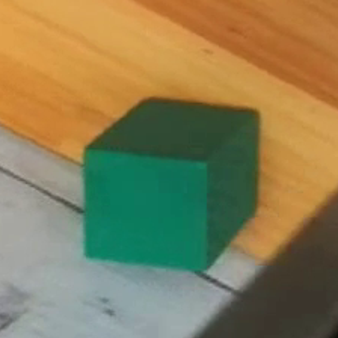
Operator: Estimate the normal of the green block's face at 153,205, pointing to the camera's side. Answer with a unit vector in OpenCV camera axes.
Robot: x=-0.41, y=0.36, z=-0.84
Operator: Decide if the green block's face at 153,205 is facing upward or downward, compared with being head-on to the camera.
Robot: Downward.
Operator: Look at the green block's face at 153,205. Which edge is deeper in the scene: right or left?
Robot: The left edge.
